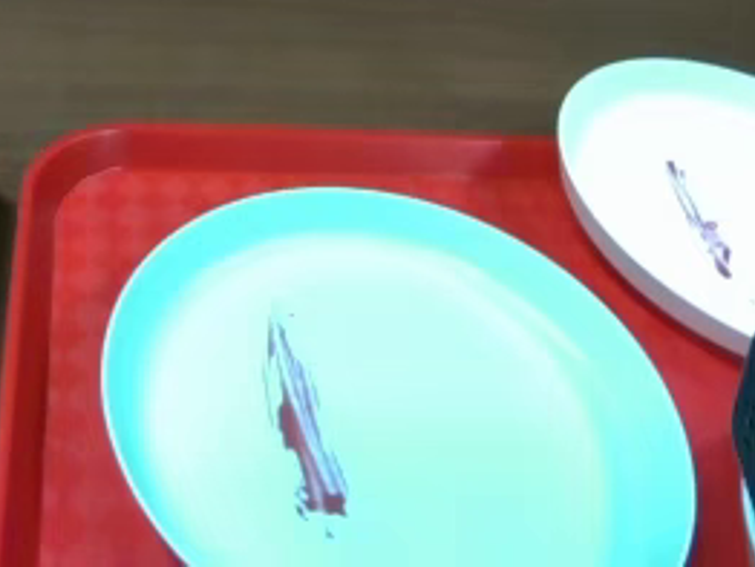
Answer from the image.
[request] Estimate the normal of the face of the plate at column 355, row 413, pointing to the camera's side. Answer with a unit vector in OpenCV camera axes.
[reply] x=0.23, y=-0.70, z=-0.68
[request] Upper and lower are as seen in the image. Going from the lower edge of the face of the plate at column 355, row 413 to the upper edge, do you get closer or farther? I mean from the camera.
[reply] Farther.
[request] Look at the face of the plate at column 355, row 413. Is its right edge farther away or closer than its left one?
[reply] Farther away.
